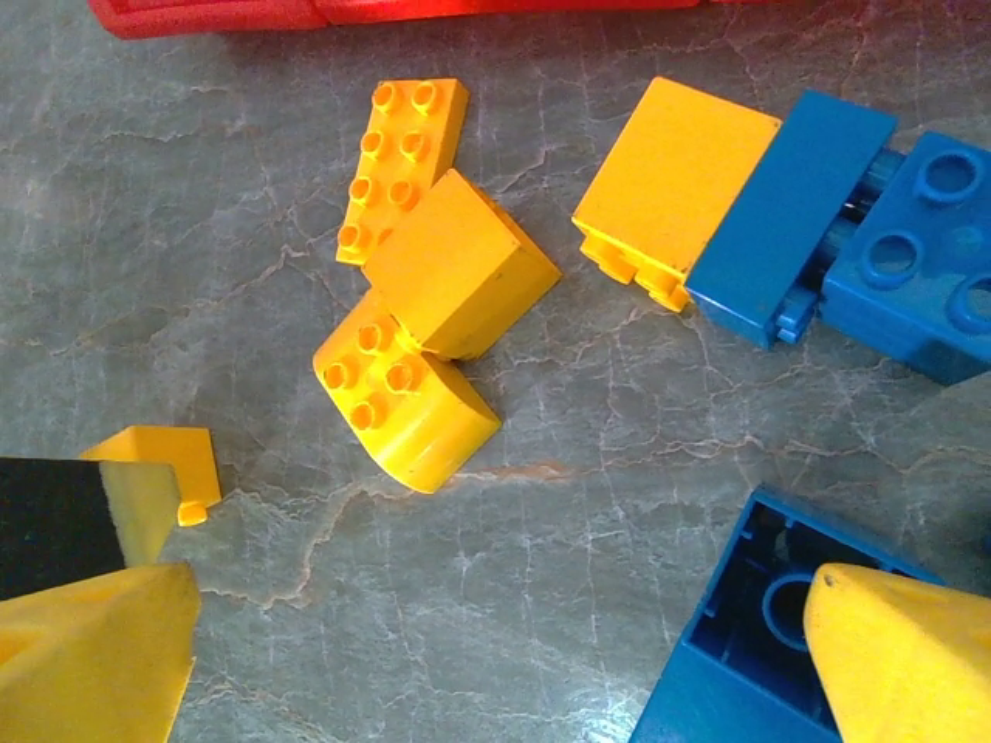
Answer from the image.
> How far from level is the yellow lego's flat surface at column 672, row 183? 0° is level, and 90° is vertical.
1°.
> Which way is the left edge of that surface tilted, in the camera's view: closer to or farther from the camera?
Farther from the camera.
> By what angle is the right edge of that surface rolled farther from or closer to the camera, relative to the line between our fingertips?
25° closer to the camera.
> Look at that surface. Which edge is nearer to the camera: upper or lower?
The lower edge.
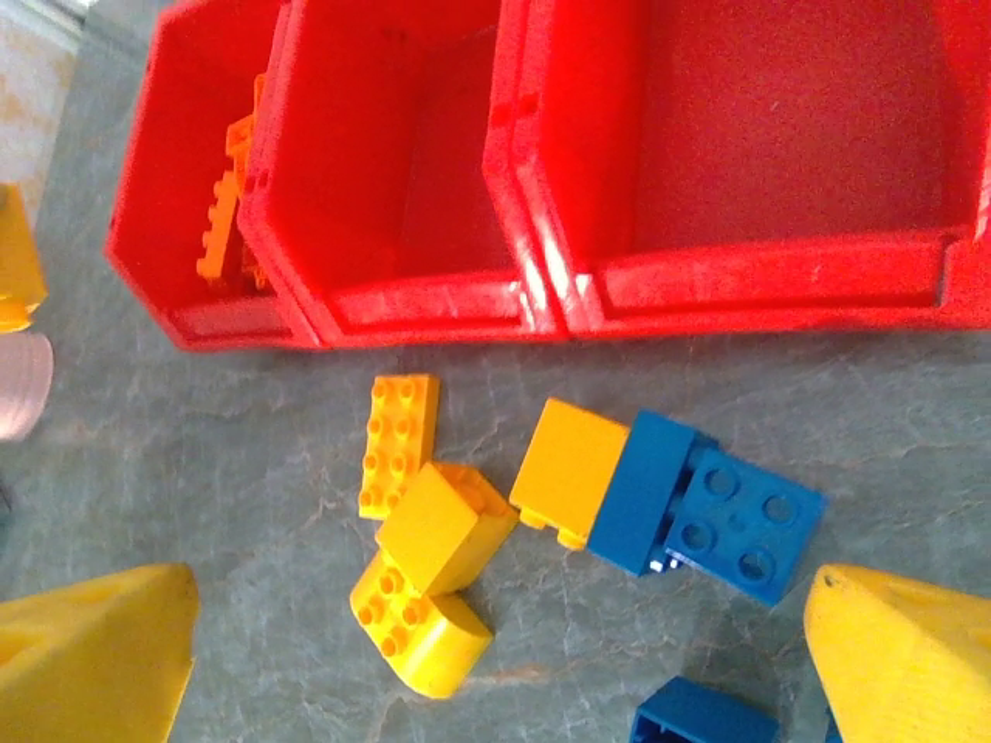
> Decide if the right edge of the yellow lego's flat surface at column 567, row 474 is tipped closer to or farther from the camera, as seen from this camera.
Closer to the camera.
